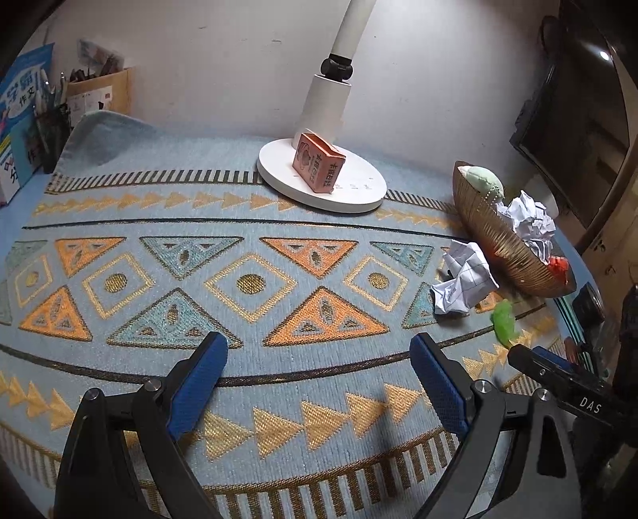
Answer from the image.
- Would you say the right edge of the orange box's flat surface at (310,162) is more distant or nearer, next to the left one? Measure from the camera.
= Nearer.
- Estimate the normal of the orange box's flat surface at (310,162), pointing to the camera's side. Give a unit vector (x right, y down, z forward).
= [-0.83, 0.15, -0.54]
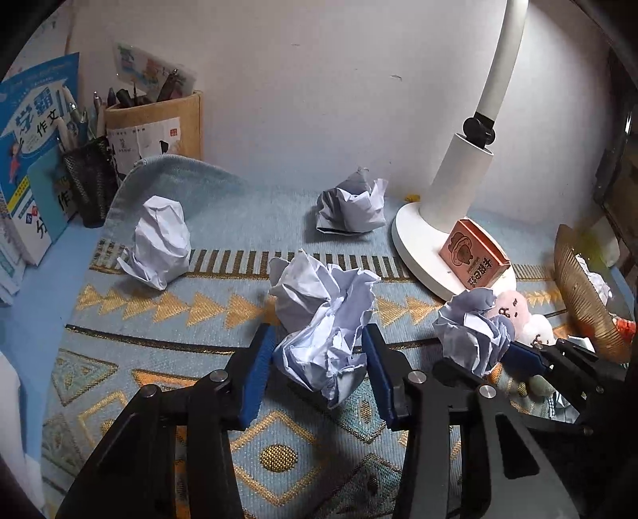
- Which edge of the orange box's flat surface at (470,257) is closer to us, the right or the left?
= The right edge.
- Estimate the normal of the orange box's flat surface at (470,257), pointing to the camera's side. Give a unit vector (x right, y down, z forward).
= [-0.91, 0.11, -0.40]
